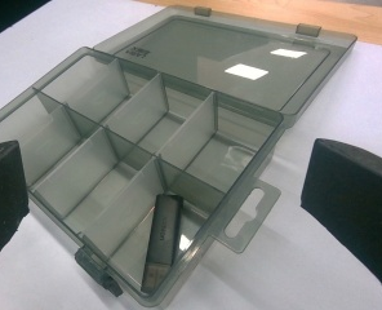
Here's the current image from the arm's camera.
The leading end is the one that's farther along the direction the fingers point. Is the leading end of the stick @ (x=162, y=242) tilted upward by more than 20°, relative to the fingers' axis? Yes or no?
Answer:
Yes
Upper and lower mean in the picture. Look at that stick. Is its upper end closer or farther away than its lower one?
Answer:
Farther away
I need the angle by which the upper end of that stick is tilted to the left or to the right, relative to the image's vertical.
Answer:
10° right
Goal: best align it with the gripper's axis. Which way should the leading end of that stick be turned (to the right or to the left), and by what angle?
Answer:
Turn it 15° left
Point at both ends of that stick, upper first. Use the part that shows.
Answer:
(x=171, y=194) and (x=152, y=294)
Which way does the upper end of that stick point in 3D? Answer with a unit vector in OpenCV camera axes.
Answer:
(0.12, -0.80, 0.59)
